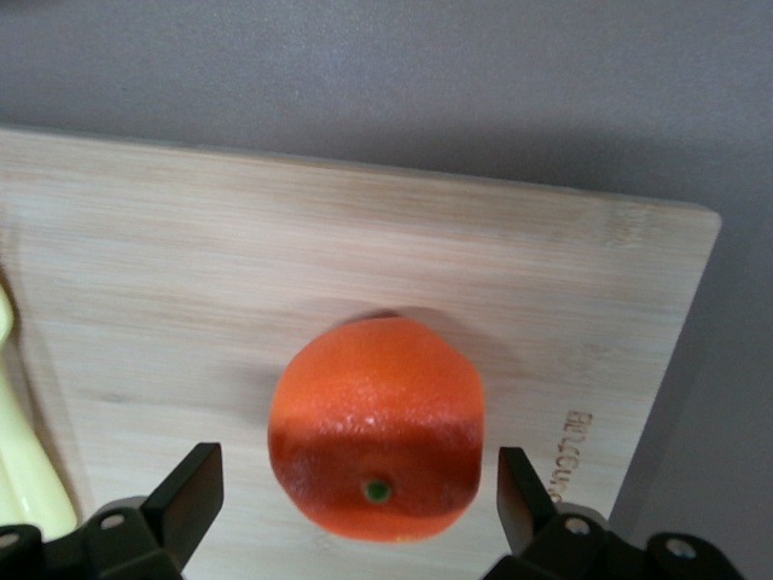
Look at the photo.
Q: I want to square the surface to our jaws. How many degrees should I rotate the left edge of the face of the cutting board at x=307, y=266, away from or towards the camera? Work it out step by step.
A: Normal (right, down, forward): (-0.07, 0.36, -0.93)
Line between the fingertips: (1.00, -0.02, -0.01)
Result: turn it towards the camera by 4°
